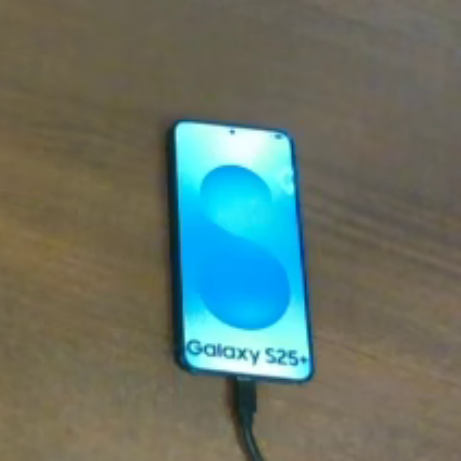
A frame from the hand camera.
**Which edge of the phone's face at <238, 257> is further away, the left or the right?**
right

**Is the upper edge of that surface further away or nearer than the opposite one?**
further away

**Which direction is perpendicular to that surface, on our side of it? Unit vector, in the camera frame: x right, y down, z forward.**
[0.53, -0.34, -0.78]

